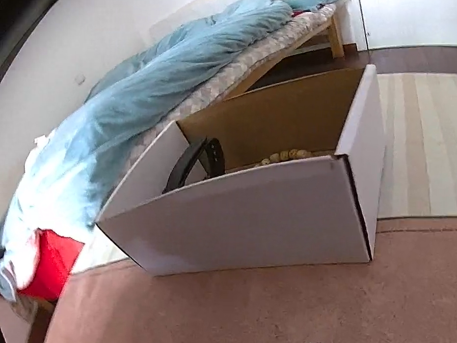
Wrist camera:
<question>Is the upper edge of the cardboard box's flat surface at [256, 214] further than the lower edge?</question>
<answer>No</answer>
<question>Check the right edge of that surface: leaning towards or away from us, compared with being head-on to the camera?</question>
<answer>Towards</answer>
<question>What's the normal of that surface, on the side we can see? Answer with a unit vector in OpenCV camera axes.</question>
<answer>(-0.35, 0.64, -0.68)</answer>
